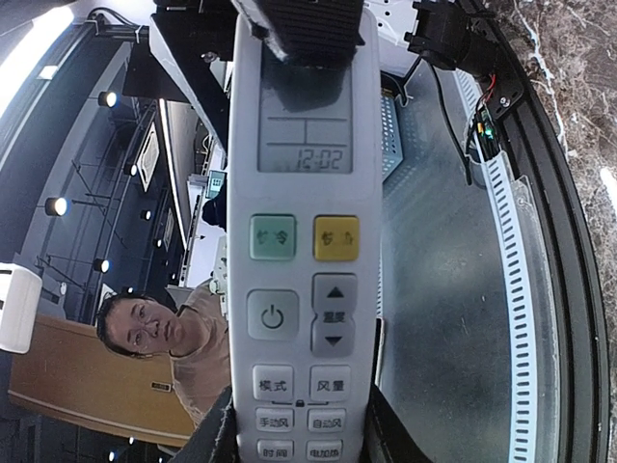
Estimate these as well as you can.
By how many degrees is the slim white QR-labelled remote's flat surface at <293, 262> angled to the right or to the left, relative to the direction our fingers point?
right by 1°
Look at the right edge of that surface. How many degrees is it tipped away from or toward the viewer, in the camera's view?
0°
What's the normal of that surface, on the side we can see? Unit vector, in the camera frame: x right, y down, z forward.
(0.04, 0.06, -1.00)
